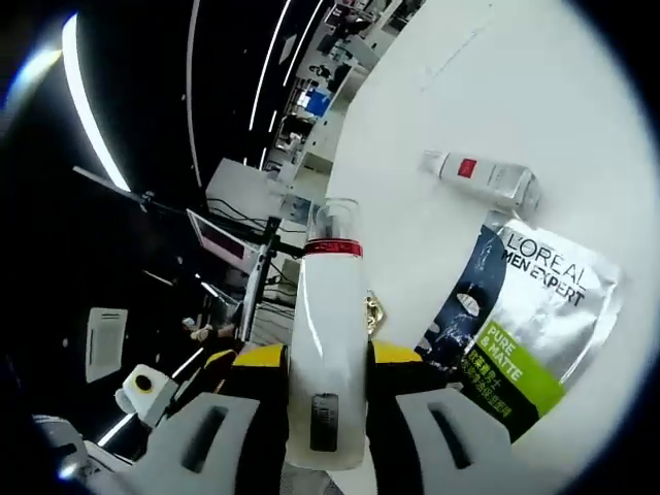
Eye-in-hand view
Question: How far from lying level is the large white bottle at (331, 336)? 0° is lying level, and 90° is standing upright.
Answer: 5 degrees

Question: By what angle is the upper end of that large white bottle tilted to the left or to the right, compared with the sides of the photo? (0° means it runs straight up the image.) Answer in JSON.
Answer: {"direction": "right", "degrees": 2}

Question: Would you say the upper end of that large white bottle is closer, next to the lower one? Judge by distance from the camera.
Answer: no

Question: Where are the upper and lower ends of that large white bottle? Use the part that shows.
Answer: (334, 199) and (325, 469)

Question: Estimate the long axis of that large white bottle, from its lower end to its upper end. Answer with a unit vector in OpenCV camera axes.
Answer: (0.03, -0.84, 0.54)

